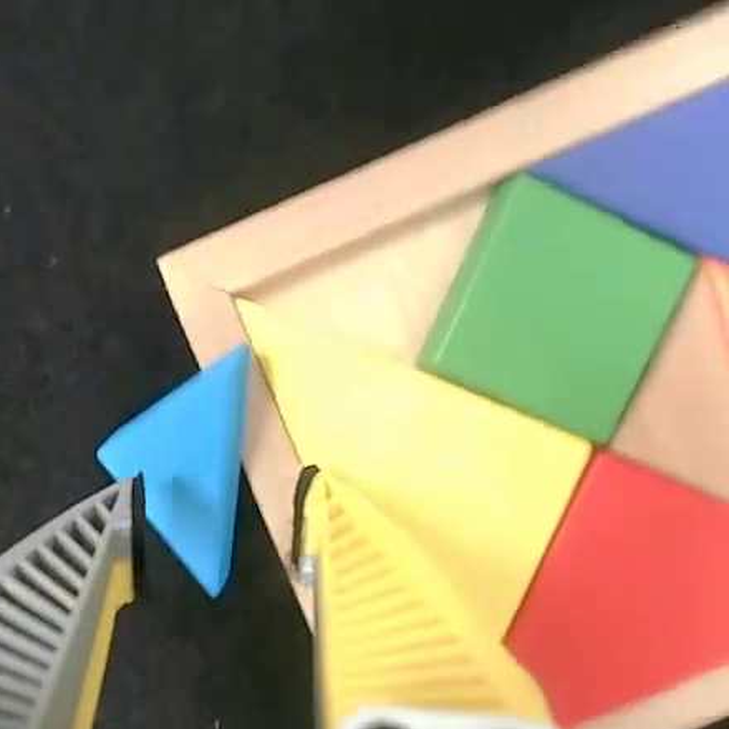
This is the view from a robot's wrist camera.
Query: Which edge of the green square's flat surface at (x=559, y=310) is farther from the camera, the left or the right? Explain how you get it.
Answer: Normal (right, down, forward): x=0.26, y=0.14, z=-0.95
Result: the right edge
